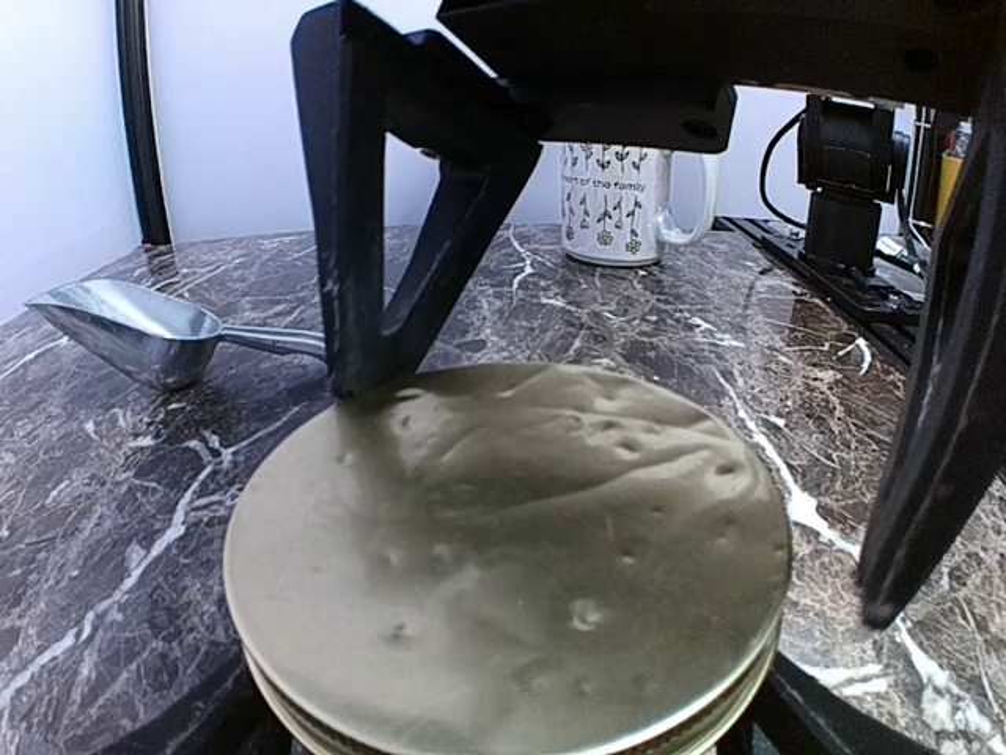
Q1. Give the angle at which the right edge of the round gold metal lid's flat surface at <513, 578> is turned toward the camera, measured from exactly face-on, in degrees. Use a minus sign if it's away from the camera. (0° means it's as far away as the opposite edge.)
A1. 1

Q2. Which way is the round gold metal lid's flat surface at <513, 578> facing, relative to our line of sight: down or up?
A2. Up.

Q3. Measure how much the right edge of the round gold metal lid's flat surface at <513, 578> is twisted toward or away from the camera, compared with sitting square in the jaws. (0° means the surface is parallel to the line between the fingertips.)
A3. Toward the camera by 1 degree.

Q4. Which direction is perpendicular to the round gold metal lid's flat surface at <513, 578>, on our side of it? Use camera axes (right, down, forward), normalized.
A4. [-0.03, -0.87, -0.50]

